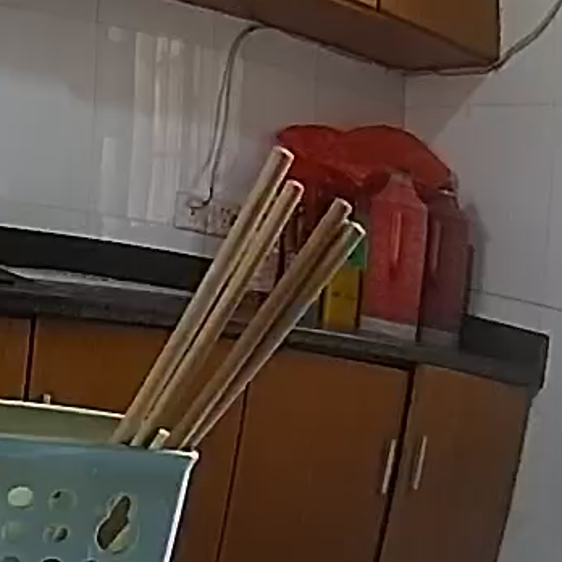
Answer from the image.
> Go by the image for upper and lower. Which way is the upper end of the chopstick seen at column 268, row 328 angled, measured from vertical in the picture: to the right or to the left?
To the right
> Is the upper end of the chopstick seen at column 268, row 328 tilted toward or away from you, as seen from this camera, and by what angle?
5 degrees toward me
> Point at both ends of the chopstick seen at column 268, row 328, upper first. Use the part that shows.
column 357, row 211 and column 175, row 444
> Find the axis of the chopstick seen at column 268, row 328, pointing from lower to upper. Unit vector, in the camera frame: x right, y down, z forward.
[0.63, -0.78, -0.04]
